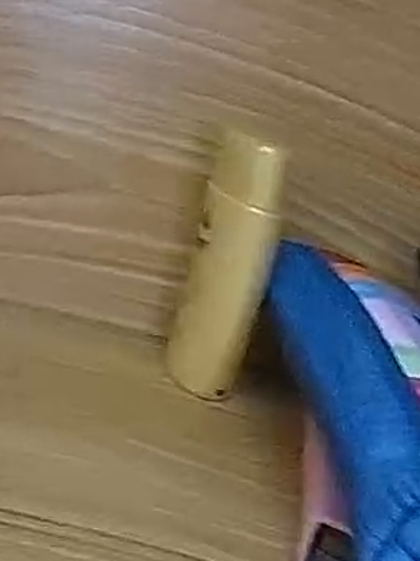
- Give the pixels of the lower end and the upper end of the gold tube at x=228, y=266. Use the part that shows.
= x=192, y=396 and x=256, y=135
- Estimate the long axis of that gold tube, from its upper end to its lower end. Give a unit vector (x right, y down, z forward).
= x=-0.28, y=0.91, z=0.30
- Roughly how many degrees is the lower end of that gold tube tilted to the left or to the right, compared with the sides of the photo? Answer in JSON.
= {"direction": "left", "degrees": 14}
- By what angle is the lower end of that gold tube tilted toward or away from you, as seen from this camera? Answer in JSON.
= {"direction": "away", "degrees": 16}
